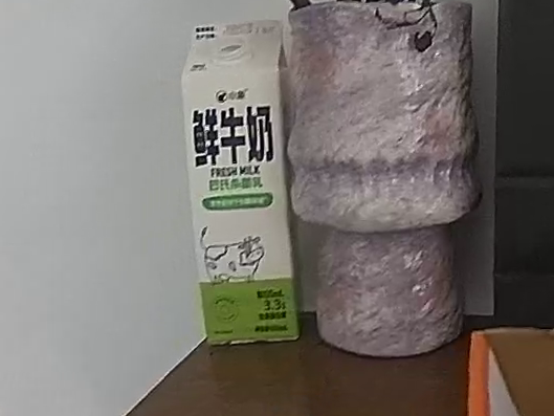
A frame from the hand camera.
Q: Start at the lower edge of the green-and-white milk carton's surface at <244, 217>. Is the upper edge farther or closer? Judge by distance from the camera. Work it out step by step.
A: Normal (right, down, forward): x=-0.13, y=0.20, z=-0.97
Result: closer
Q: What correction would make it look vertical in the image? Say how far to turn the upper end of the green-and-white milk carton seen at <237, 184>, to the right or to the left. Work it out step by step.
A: Ends: upper <228, 24>; lower <255, 344>
Result: turn it 5° to the right
